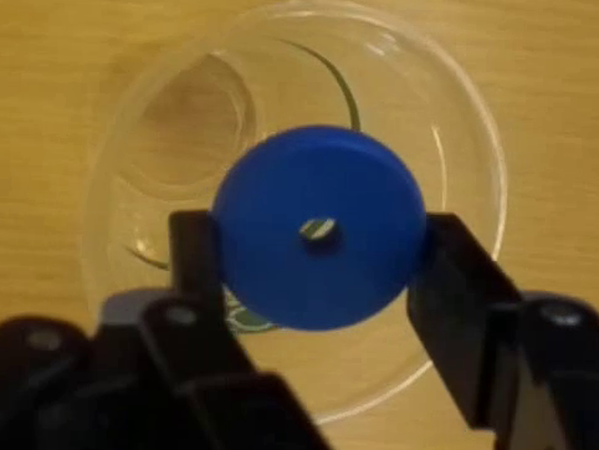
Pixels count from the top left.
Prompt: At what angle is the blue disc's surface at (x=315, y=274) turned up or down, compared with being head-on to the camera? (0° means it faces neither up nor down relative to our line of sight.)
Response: 23 deg down

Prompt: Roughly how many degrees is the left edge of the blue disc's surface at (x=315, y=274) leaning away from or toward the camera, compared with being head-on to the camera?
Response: 8 deg toward the camera

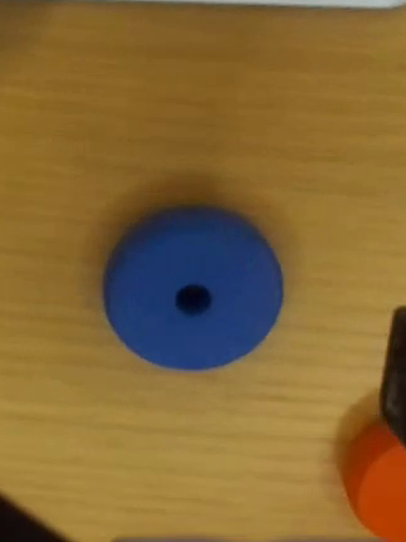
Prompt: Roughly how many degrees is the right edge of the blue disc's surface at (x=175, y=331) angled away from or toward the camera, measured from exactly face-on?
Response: 4 deg away from the camera

